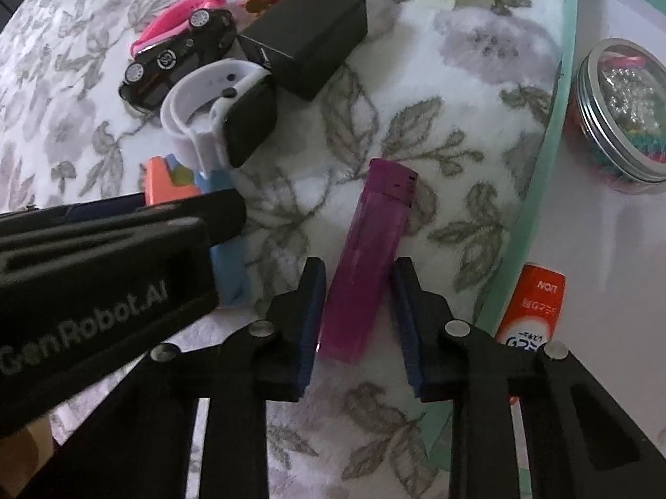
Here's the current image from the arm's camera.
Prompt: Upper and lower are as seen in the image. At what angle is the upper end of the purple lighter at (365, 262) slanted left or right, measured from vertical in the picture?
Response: right by 17°

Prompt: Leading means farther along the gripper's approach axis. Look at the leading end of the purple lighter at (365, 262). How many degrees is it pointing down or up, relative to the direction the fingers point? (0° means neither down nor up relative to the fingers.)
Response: up by 60°

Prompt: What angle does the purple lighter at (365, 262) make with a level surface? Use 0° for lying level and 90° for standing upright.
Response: 1°

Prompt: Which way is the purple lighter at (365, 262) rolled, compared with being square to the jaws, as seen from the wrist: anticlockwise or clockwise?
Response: clockwise

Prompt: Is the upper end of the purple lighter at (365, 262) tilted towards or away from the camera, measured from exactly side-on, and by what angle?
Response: away from the camera by 2°

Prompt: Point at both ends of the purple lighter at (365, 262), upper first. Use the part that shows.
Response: (394, 161) and (334, 360)

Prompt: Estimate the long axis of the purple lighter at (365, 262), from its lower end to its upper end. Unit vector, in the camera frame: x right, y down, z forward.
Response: (0.30, -0.95, 0.04)

